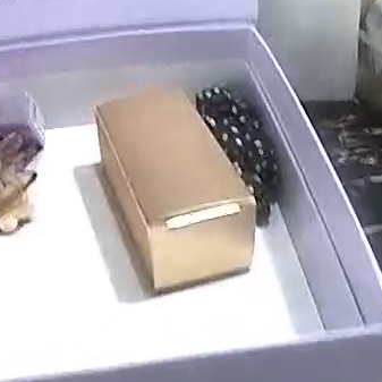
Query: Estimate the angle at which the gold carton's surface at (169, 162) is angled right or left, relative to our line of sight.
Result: 6° left
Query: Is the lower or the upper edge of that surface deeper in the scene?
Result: upper
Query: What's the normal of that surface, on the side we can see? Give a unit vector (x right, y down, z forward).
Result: [-0.04, -0.78, -0.62]
